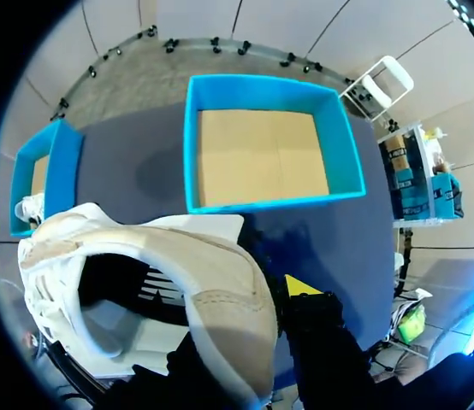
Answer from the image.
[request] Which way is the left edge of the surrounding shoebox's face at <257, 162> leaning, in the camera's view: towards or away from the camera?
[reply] Towards the camera.
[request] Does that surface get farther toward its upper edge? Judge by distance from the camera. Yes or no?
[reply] Yes.
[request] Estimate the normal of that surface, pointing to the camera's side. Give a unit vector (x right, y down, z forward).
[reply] [0.12, -0.11, -0.99]
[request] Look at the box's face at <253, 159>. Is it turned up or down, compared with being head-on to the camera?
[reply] Up.
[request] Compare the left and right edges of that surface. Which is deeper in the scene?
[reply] The right edge.
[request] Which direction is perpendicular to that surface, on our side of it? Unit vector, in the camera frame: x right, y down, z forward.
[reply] [0.12, -0.11, -0.99]
